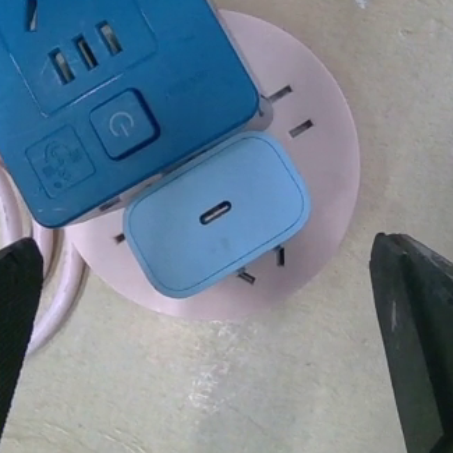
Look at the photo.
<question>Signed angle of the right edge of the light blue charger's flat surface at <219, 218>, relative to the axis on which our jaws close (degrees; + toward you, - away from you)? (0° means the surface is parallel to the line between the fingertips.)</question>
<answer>2</answer>
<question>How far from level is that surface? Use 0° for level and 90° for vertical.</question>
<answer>6 degrees</answer>
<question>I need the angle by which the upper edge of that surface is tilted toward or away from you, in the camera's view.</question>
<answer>toward me by 3 degrees</answer>
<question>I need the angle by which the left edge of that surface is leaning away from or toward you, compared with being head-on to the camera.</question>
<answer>away from me by 4 degrees</answer>
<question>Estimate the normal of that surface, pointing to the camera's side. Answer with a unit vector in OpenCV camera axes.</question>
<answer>x=-0.06, y=0.07, z=-1.00</answer>
